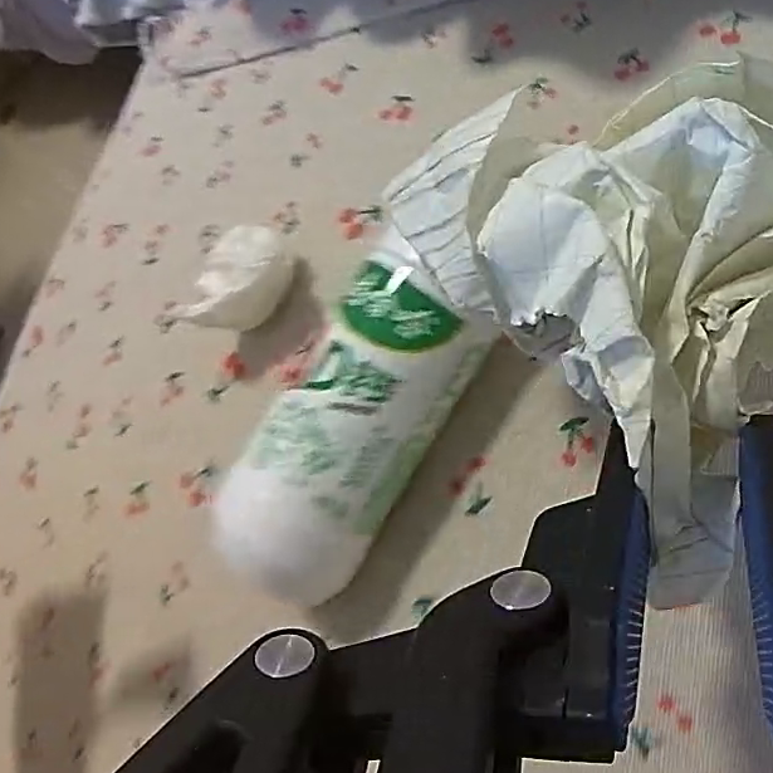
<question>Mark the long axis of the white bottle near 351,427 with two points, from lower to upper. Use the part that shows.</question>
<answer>258,586 and 452,270</answer>
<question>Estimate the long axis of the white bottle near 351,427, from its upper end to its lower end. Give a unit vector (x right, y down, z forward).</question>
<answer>x=-0.55, y=0.84, z=0.04</answer>
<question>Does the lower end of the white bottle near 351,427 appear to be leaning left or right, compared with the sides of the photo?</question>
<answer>left</answer>
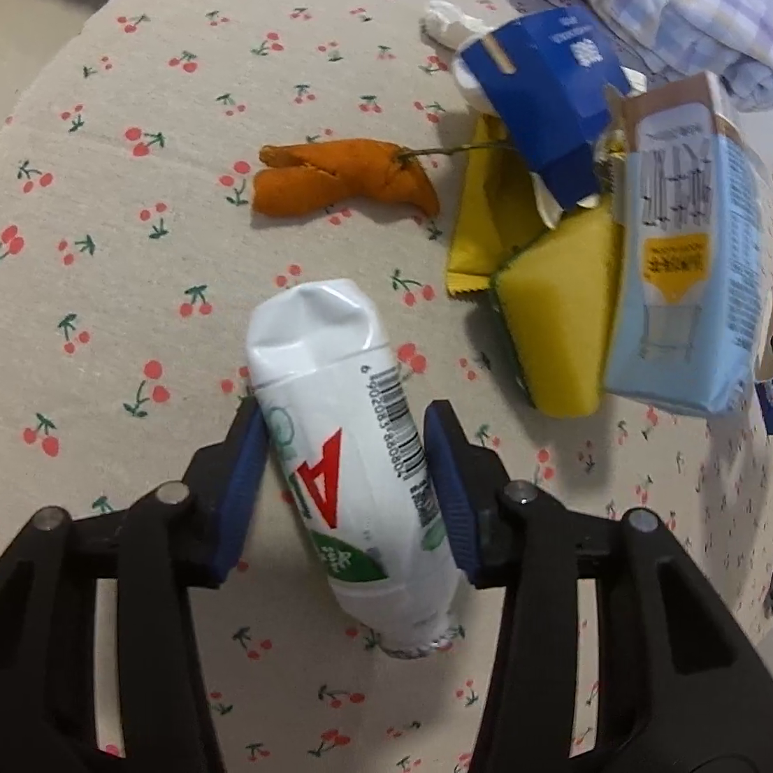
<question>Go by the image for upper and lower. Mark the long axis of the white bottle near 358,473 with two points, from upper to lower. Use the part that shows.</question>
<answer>295,286 and 425,654</answer>
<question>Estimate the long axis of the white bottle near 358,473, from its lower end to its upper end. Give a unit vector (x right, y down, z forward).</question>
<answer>x=-0.31, y=-0.94, z=-0.11</answer>
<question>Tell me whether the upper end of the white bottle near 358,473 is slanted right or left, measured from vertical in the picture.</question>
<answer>left</answer>
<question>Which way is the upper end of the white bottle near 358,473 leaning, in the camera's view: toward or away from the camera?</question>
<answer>toward the camera</answer>
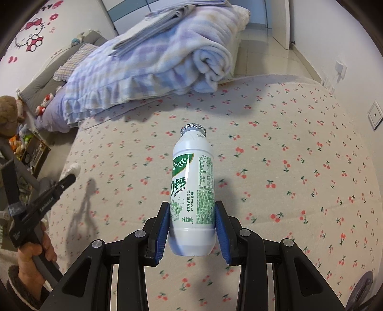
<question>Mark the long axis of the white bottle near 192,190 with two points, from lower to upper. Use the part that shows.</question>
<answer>192,256 and 192,123</answer>
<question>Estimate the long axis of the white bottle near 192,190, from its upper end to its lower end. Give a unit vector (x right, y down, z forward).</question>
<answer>x=-0.01, y=0.88, z=-0.47</answer>
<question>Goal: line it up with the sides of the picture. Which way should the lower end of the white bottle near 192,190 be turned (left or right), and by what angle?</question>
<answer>0 deg</answer>
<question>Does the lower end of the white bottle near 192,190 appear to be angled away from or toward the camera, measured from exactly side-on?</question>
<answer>toward the camera</answer>
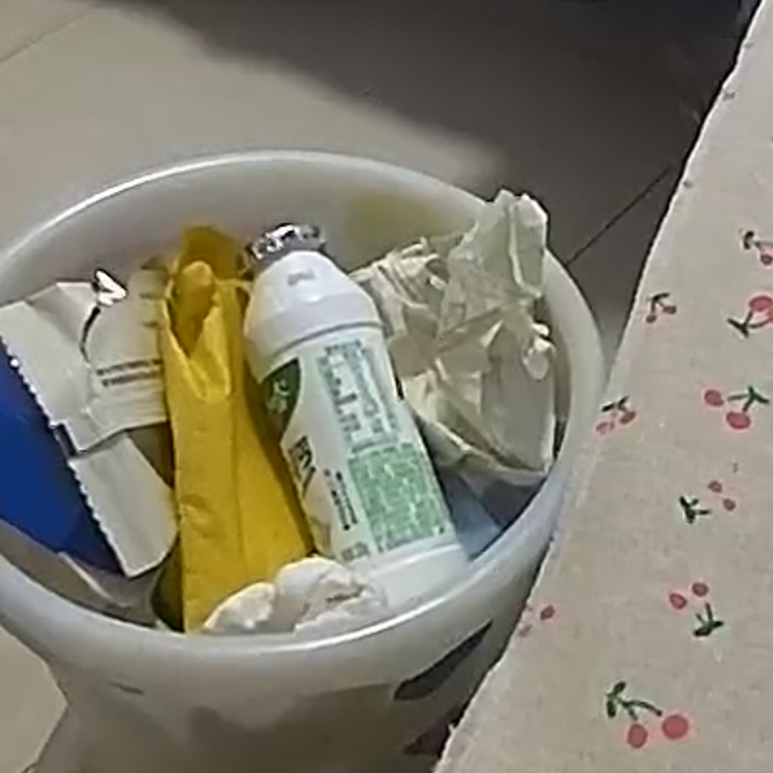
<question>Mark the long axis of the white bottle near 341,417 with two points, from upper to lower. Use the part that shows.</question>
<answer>272,232 and 412,601</answer>
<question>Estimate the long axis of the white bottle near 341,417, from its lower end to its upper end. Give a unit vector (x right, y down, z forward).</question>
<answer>x=-0.35, y=-0.90, z=0.26</answer>
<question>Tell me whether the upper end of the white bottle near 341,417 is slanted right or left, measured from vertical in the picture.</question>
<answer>left</answer>
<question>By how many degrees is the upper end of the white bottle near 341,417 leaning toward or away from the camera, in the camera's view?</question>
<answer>15 deg away from the camera</answer>
